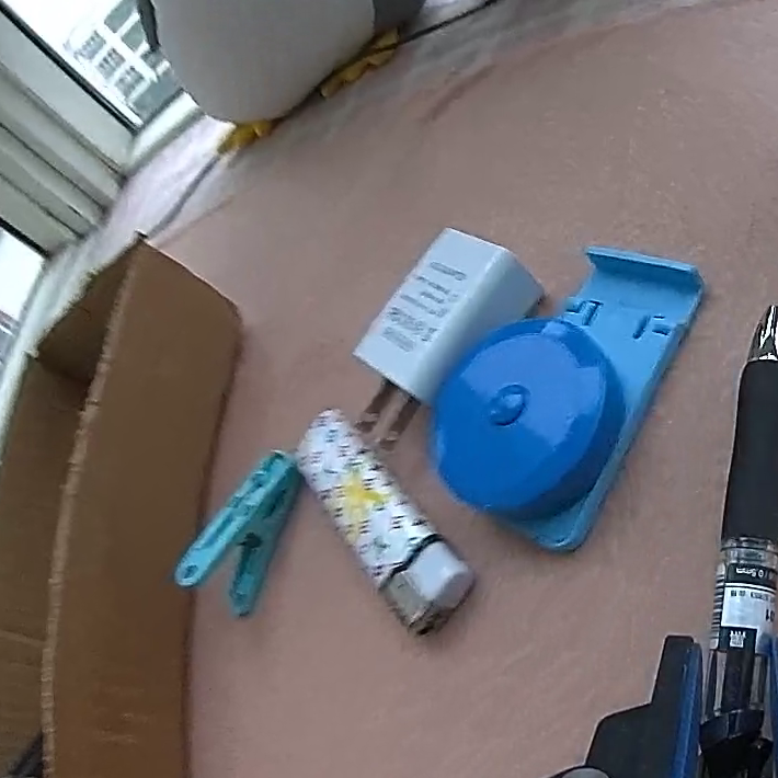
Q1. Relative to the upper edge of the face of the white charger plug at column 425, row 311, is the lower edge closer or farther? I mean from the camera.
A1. closer

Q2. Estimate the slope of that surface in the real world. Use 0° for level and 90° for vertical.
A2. 1 degree

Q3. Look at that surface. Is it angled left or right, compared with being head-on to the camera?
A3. left

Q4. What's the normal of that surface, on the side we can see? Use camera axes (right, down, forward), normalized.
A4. x=-0.64, y=-0.43, z=-0.64

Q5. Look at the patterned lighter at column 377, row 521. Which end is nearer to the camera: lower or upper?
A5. the lower end

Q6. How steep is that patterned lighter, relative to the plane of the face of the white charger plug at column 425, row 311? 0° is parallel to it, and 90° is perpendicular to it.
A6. 0 degrees

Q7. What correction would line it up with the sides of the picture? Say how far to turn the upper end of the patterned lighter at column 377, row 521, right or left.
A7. turn it 35 degrees right

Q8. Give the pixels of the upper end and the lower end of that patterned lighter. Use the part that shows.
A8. column 311, row 421 and column 449, row 618

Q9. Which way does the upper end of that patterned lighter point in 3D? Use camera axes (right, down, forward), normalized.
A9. x=-0.43, y=-0.49, z=0.75

